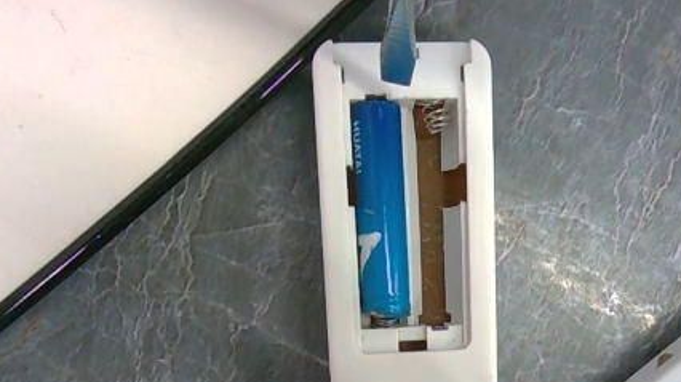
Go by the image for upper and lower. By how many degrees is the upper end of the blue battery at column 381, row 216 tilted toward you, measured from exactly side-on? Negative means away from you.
-8
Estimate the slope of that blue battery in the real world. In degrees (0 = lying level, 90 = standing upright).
2 deg
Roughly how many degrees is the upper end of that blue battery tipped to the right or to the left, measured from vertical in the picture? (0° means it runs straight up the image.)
Left by 4 deg
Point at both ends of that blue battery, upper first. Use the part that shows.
column 373, row 99 and column 389, row 323
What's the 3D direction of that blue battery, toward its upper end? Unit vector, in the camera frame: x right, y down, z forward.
(-0.06, -0.98, 0.17)
